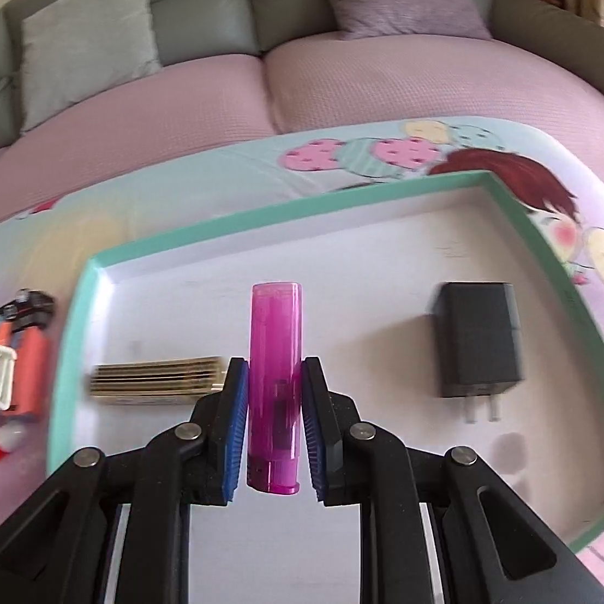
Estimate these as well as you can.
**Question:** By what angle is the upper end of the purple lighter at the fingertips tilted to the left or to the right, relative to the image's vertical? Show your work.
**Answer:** Ends: upper (276, 282); lower (271, 494)
Result: 1° to the right

